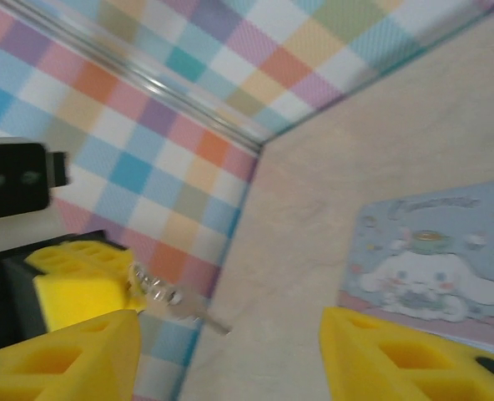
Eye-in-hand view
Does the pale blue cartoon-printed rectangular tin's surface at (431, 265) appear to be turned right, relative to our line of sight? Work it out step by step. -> Normal (right, down, forward): (-0.82, -0.41, -0.40)
Result: No.
